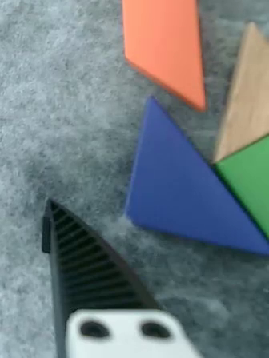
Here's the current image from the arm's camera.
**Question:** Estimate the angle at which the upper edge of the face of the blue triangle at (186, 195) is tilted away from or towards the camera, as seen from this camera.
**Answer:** away from the camera by 4 degrees

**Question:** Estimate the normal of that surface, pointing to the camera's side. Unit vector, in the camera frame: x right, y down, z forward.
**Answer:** [-0.04, -0.10, -0.99]

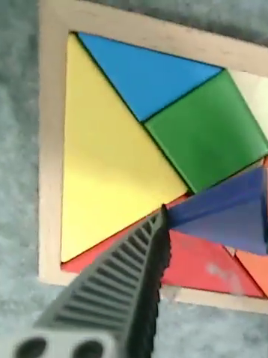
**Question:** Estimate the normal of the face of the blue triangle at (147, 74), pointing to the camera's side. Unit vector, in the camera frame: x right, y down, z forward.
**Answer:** [-0.17, 0.47, -0.86]

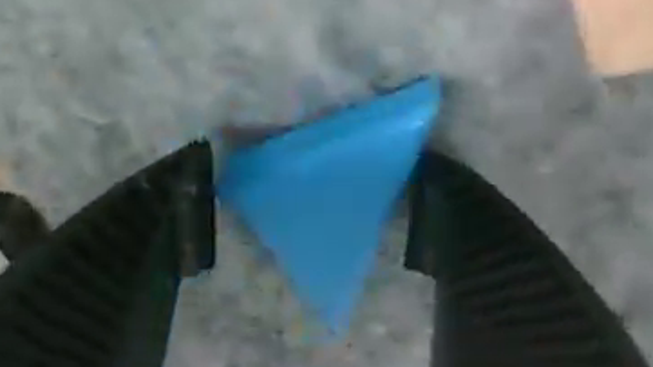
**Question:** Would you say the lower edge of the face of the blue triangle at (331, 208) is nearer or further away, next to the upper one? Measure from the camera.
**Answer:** further away

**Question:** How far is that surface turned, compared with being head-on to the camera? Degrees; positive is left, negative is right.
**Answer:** 6

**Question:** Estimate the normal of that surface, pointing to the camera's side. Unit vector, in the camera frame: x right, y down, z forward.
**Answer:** [-0.07, 0.67, -0.74]

